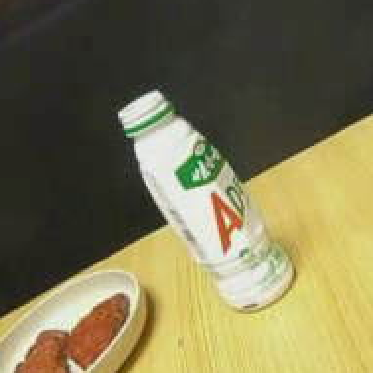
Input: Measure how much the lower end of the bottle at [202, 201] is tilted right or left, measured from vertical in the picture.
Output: Right by 33°.
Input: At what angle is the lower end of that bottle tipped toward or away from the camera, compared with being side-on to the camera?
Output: Away by 17°.
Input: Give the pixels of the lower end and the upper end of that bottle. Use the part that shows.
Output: [272, 304] and [135, 98]
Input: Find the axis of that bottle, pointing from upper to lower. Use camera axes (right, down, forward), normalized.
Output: [0.49, 0.84, 0.24]
